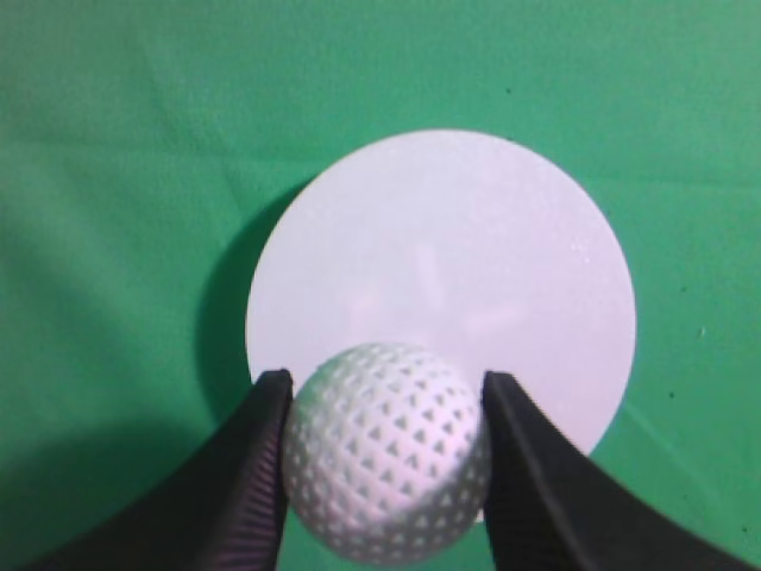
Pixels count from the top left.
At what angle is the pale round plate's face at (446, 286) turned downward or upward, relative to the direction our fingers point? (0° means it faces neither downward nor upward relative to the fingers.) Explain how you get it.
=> Normal (right, down, forward): [0.02, 0.07, -1.00]
Fingers: [0.01, -0.39, 0.92]
Result: upward by 19 degrees
